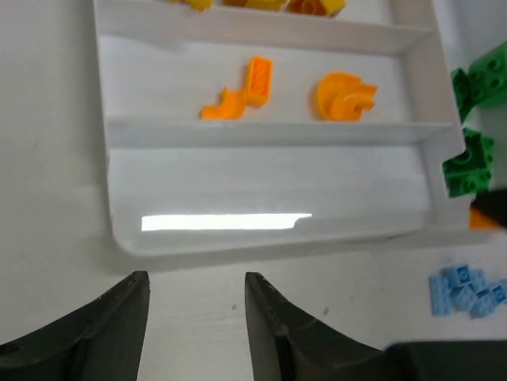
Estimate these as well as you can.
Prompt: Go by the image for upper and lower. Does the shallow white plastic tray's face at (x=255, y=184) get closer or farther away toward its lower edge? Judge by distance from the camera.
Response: closer

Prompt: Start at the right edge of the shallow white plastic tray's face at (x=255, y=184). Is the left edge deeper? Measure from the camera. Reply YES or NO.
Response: NO

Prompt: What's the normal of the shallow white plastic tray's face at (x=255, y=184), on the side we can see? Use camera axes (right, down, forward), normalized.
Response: (0.37, -0.26, -0.89)

